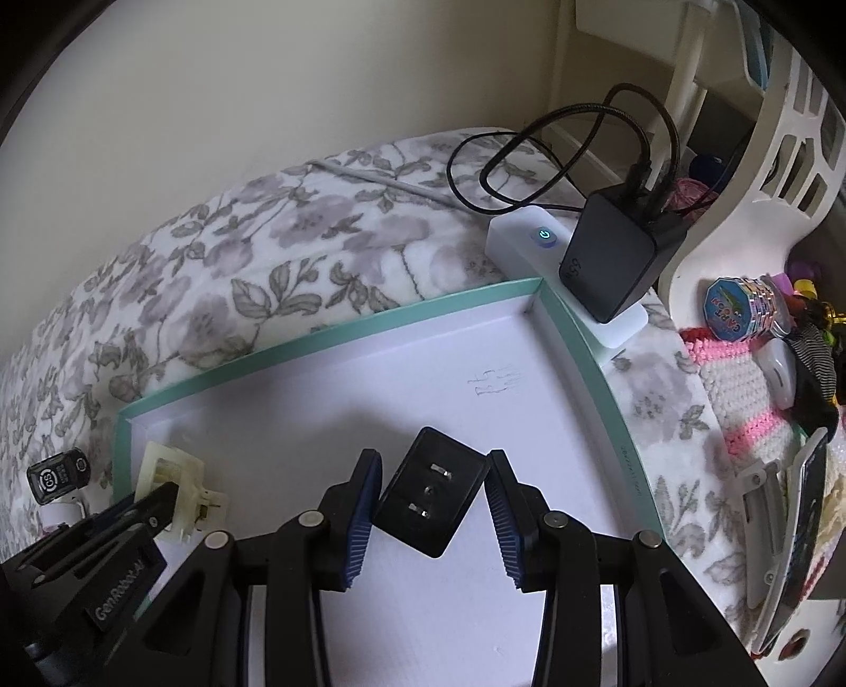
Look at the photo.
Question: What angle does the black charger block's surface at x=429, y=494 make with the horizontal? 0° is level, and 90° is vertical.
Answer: 7 deg

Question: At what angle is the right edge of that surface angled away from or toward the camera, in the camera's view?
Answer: toward the camera by 2 deg

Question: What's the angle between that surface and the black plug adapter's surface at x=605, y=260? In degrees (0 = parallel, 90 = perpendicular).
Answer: 88 deg

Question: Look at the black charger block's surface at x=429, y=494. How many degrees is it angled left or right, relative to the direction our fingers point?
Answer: left by 3 deg

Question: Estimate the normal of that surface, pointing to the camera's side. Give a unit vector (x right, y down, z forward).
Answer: x=-0.06, y=-0.39, z=-0.92

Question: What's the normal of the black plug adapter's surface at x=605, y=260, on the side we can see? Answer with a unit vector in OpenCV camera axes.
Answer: x=-0.84, y=0.51, z=-0.21

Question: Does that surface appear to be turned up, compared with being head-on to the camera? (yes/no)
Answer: no

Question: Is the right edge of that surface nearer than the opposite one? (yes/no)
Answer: yes

